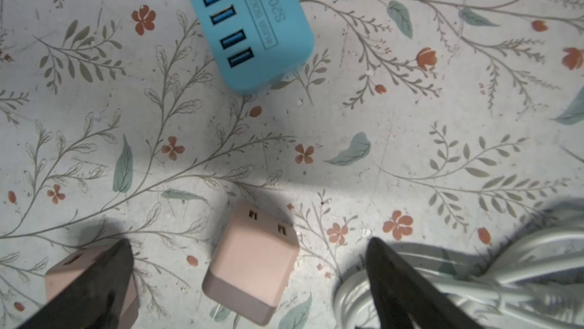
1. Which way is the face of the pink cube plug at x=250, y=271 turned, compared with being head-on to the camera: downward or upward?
Downward.
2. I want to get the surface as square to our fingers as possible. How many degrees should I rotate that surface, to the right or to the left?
Turn it to the right by 5 deg.
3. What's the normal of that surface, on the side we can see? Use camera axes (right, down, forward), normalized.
(0.11, 0.20, -0.97)
